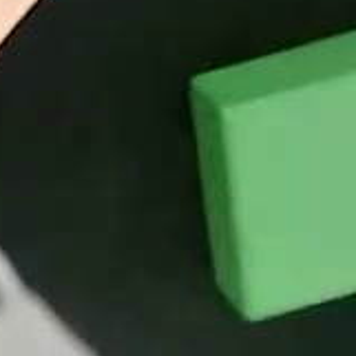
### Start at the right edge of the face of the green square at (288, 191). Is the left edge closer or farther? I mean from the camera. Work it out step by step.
Normal (right, down, forward): x=0.43, y=0.56, z=-0.71
Result: Closer

